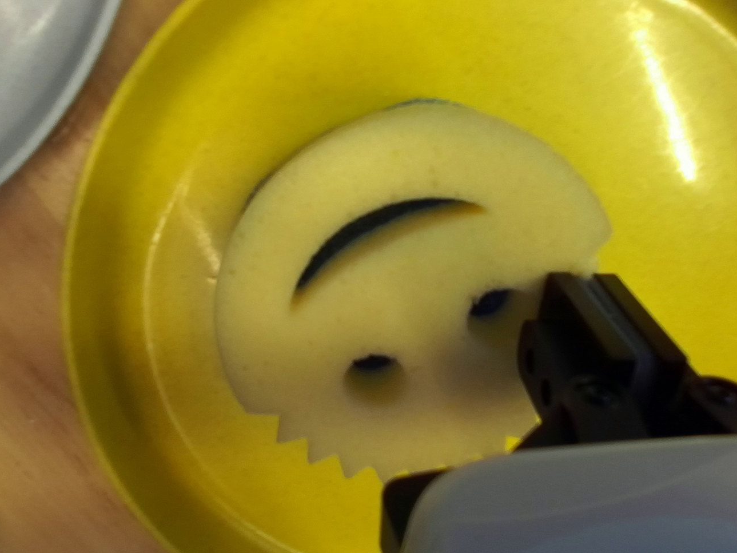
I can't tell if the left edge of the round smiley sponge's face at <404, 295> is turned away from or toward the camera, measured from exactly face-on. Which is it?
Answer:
toward
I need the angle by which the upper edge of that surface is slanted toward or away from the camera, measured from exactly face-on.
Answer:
toward by 25 degrees
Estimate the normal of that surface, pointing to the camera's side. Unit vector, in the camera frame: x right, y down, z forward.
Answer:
(0.10, 0.39, -0.92)
